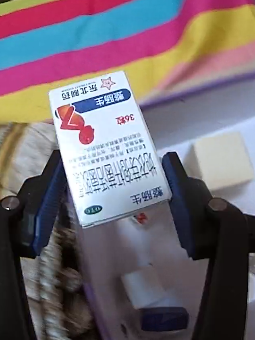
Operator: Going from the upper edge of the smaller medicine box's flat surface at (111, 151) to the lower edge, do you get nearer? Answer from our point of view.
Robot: yes
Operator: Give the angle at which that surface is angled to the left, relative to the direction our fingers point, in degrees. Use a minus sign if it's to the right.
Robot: 4
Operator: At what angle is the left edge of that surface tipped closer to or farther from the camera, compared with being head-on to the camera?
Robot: 4° farther
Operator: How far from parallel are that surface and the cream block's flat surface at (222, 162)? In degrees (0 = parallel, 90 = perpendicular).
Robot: 9°
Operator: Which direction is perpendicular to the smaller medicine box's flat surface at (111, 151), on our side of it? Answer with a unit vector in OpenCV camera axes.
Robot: x=0.00, y=-0.17, z=-0.98
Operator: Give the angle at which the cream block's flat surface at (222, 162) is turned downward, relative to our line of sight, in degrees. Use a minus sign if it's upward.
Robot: -21
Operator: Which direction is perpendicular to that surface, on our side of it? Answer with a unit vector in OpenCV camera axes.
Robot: x=-0.08, y=-0.32, z=-0.95
